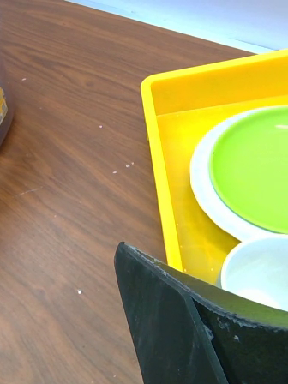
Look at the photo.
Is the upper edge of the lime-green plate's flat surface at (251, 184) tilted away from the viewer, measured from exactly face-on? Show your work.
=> Normal (right, down, forward): x=-0.03, y=-0.52, z=-0.85
Result: yep
